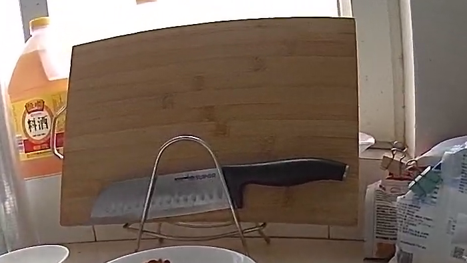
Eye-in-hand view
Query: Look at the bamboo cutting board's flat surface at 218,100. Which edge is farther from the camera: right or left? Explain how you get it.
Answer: Normal (right, down, forward): x=-0.23, y=-0.27, z=-0.93
Result: The left edge.
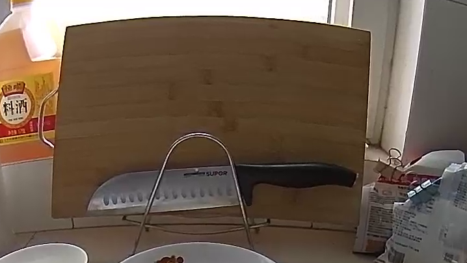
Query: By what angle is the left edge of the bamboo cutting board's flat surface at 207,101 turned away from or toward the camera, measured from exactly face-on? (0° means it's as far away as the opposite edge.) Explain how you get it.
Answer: Normal (right, down, forward): x=-0.01, y=-0.19, z=-0.98
Result: 4° away from the camera.
